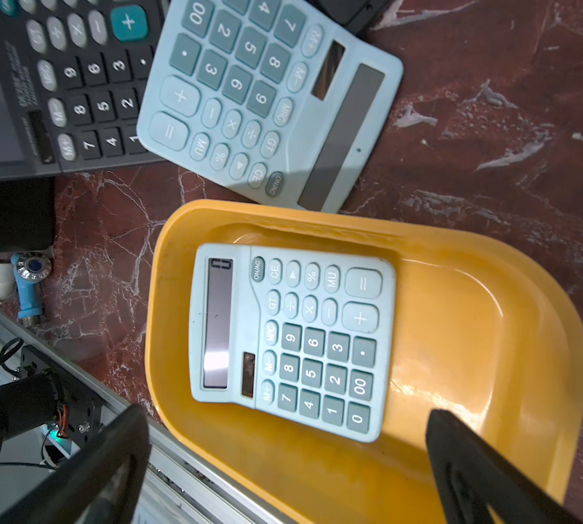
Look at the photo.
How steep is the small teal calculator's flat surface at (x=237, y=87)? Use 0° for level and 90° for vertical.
44°.

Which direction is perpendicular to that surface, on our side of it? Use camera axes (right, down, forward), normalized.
x=0.22, y=0.37, z=-0.90

